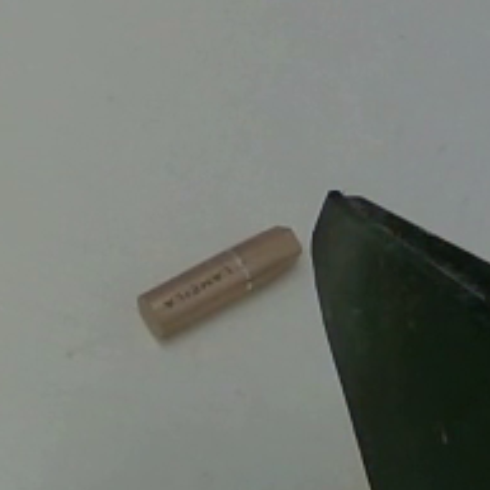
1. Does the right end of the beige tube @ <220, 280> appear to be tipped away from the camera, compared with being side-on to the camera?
yes
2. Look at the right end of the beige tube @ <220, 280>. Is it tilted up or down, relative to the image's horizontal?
up
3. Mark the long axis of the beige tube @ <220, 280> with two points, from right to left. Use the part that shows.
<299, 239> and <143, 321>
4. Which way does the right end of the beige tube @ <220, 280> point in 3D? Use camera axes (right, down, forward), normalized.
(0.81, -0.43, 0.39)
